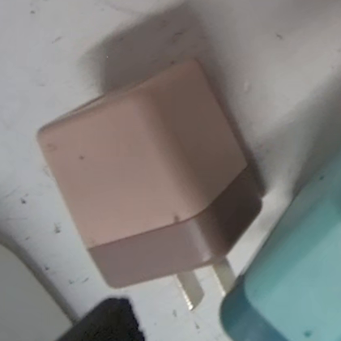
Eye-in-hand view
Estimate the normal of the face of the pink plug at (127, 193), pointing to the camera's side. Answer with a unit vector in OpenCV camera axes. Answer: x=-0.54, y=0.44, z=-0.72
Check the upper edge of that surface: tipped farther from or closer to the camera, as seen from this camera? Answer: closer to the camera
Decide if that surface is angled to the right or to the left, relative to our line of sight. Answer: to the left
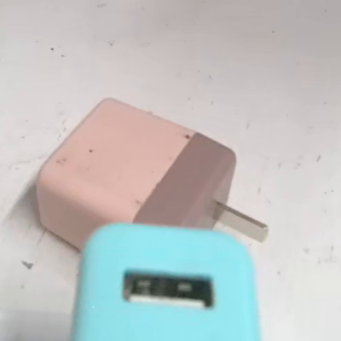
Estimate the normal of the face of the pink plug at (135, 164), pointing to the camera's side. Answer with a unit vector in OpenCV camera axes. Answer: x=0.08, y=-0.69, z=-0.72
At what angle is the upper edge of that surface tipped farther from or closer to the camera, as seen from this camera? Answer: 44 deg farther from the camera
